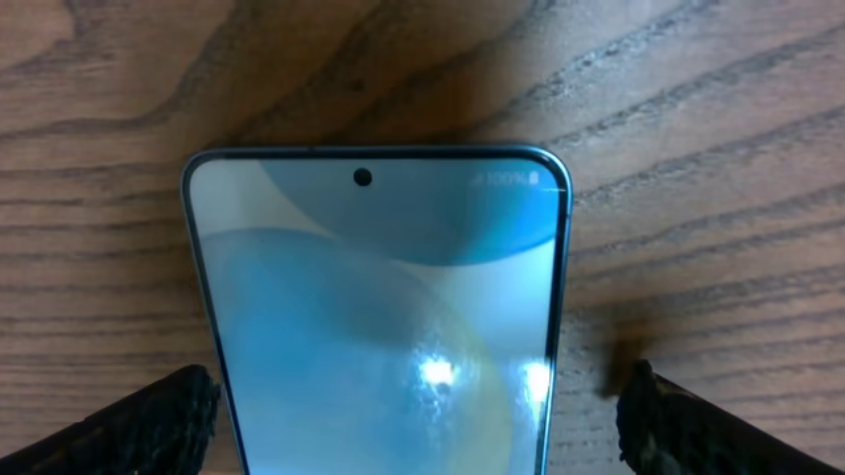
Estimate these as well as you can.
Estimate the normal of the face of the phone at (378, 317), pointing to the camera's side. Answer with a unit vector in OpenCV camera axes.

(-0.09, 0.33, -0.94)

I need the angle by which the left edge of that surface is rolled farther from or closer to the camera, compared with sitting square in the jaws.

Farther from the camera by 5°.

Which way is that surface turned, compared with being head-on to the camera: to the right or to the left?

To the left.

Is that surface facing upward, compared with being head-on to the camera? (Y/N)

N

